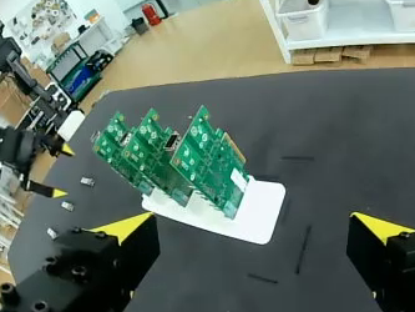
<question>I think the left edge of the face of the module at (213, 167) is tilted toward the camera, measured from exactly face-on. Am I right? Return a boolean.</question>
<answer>True</answer>
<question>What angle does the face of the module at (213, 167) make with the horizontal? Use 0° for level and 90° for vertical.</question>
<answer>90°</answer>
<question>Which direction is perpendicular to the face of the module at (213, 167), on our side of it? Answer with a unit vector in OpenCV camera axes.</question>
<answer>x=0.77, y=0.07, z=-0.64</answer>
